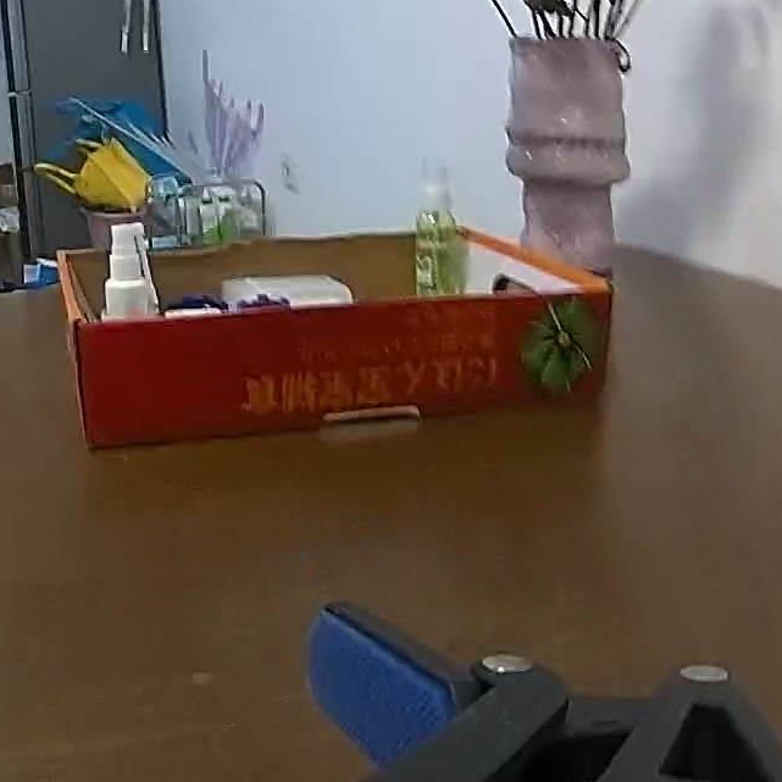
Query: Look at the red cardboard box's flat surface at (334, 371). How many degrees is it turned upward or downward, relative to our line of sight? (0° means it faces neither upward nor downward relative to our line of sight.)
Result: 21° down.
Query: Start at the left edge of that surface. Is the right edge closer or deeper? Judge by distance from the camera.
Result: Deeper.
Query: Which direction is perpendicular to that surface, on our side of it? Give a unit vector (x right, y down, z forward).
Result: (0.37, 0.37, -0.86)
